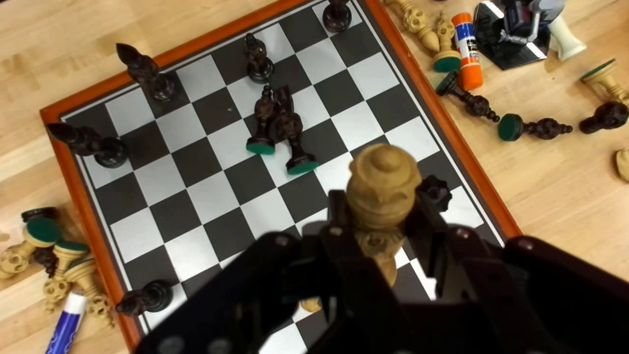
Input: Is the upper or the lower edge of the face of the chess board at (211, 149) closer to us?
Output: the lower edge
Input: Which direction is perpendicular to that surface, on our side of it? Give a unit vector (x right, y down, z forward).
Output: (-0.01, -0.18, -0.98)
